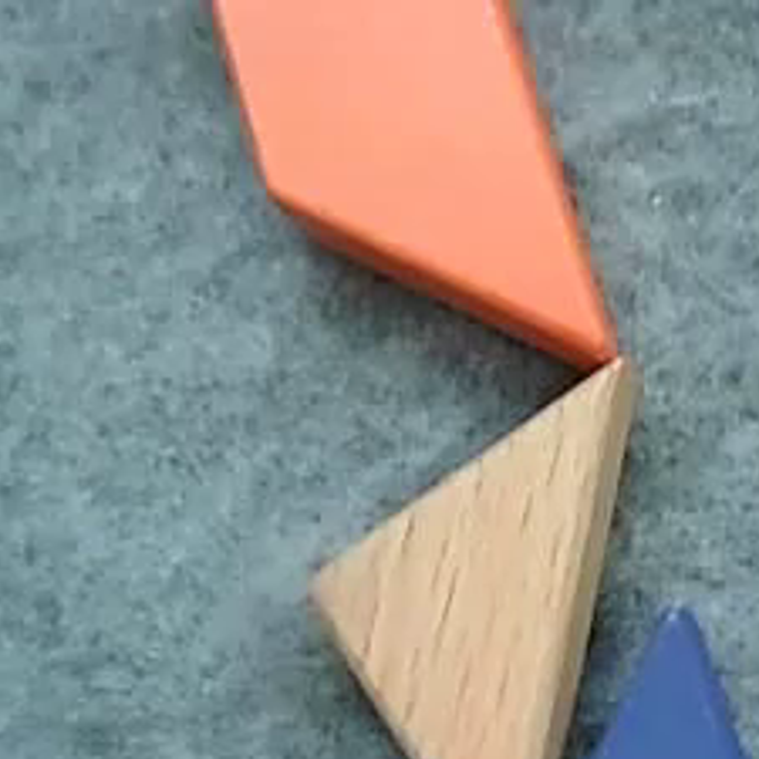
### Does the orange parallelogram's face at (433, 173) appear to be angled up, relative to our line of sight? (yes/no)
Yes

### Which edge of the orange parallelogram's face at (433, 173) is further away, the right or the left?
Left

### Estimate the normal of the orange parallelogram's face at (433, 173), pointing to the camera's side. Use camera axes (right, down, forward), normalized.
(-0.35, -0.29, -0.89)

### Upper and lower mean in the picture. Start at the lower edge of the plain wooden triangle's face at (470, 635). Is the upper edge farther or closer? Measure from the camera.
Farther

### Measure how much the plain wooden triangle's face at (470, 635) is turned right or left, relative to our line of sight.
Left by 17 deg

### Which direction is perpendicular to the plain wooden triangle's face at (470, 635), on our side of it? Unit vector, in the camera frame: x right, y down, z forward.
(-0.33, -0.31, -0.89)

